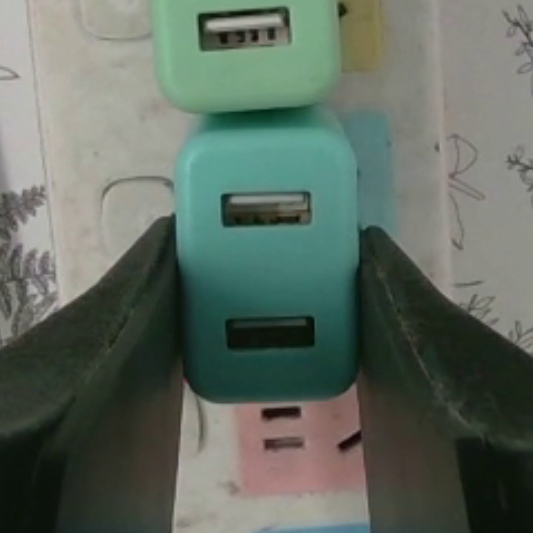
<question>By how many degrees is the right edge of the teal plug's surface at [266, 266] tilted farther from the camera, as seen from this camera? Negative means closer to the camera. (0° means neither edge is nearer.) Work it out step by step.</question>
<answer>Normal (right, down, forward): [-0.02, 0.25, -0.97]
Result: -1</answer>
